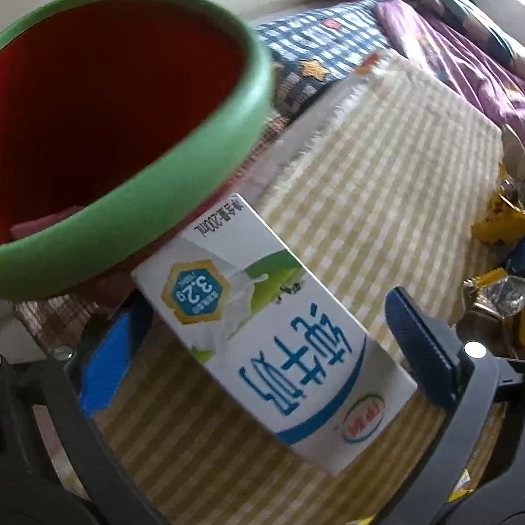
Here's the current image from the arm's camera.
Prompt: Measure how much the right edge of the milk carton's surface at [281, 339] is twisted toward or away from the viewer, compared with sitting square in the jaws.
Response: 4° away

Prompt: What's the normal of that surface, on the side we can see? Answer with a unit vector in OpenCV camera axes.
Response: (0.07, -0.23, -0.97)

